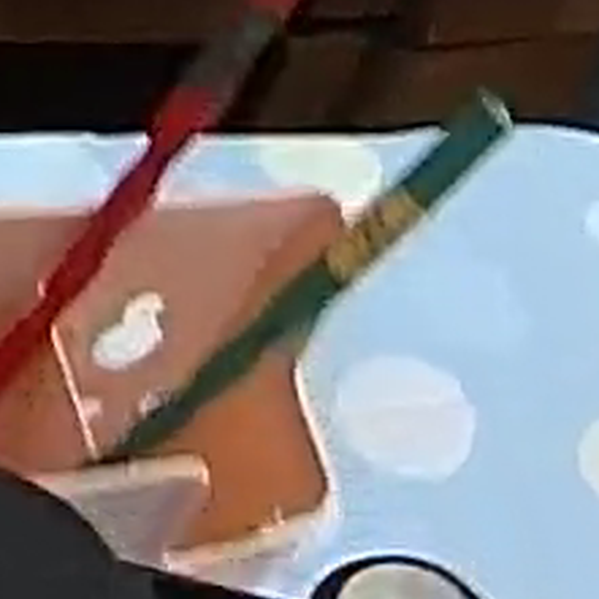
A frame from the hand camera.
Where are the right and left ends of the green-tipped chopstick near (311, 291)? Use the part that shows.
(502, 104) and (108, 467)
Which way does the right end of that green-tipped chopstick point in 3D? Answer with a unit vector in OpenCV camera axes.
[0.68, -0.61, -0.40]
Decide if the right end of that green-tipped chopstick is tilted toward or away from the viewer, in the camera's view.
toward
